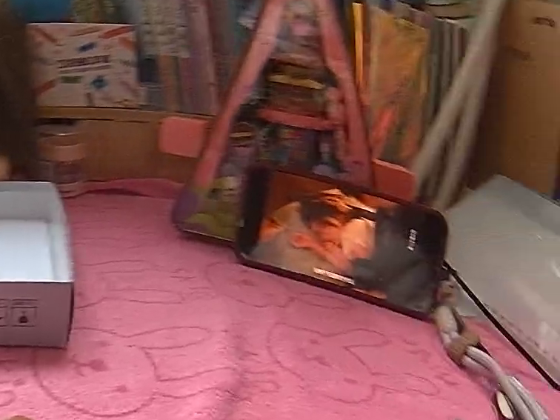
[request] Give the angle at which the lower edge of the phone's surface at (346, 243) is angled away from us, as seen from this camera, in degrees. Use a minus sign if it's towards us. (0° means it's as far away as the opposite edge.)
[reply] -6
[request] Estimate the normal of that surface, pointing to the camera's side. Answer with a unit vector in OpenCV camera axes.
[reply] (-0.08, -0.15, -0.99)
